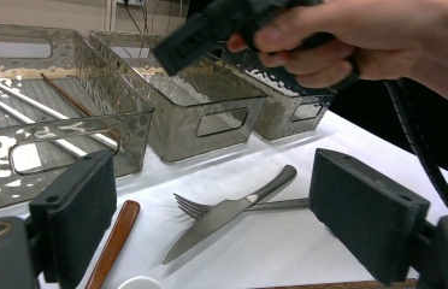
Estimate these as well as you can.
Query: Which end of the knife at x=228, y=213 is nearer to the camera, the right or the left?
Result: the left end
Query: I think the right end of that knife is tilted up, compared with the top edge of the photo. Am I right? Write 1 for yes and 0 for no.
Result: 1
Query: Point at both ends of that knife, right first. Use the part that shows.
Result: x=296, y=169 and x=159, y=257
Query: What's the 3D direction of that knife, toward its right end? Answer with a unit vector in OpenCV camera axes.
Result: (0.62, -0.22, 0.75)
